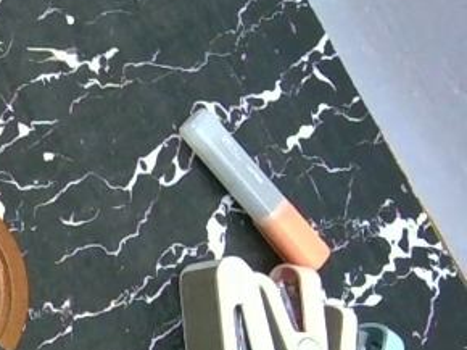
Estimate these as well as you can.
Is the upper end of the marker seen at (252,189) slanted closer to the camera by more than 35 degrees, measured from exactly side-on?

No

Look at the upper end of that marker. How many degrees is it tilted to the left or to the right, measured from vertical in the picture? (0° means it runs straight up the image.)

Left by 40 degrees

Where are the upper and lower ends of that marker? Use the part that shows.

(191,115) and (317,268)

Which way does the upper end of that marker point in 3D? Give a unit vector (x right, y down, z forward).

(-0.57, -0.79, -0.23)

